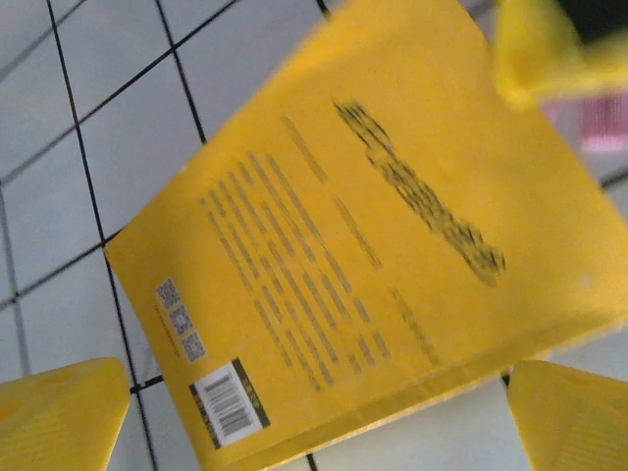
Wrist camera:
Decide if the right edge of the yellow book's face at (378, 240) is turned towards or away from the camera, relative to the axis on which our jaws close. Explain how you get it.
Normal (right, down, forward): [-0.46, 0.13, -0.88]
Line between the fingertips: [1.00, 0.00, 0.00]
Result: towards
